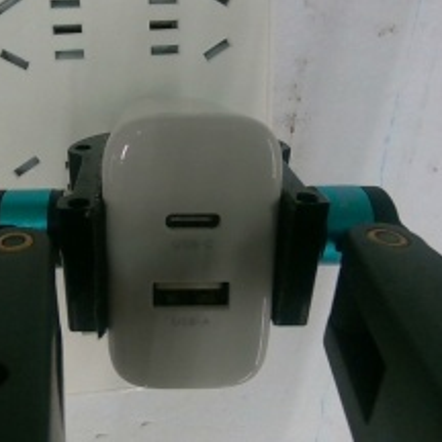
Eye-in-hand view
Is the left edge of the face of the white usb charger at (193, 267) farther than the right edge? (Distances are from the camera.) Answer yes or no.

No

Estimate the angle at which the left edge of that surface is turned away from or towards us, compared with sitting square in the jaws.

2 degrees towards

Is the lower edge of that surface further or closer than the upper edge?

Further

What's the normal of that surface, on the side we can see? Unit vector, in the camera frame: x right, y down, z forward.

(0.21, 0.29, -0.93)

